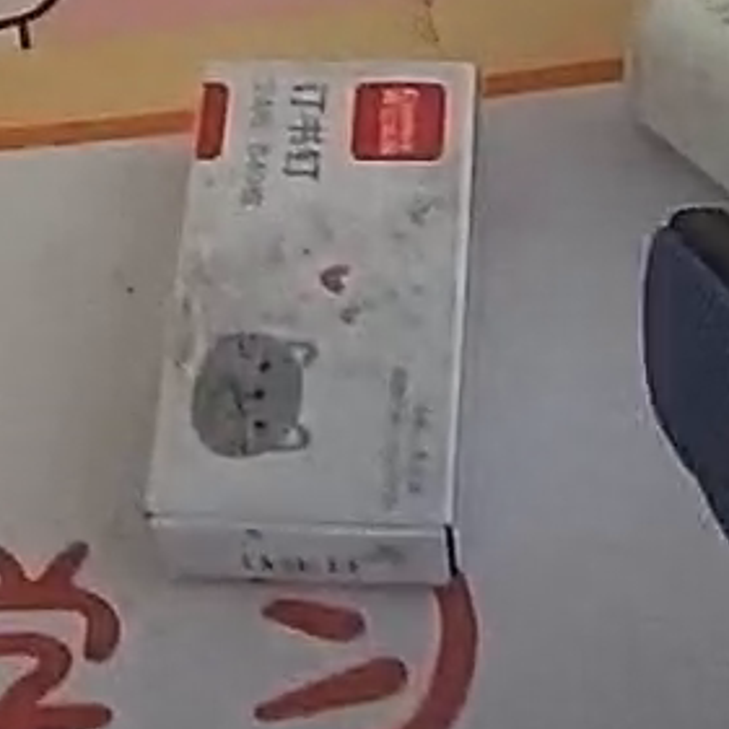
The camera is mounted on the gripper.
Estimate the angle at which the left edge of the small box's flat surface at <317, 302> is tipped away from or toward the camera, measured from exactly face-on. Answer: Away by 7 degrees
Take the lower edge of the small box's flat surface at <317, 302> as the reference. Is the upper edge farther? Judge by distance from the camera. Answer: Yes
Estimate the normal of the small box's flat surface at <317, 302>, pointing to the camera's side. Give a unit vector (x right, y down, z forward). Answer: x=-0.09, y=-0.40, z=-0.91
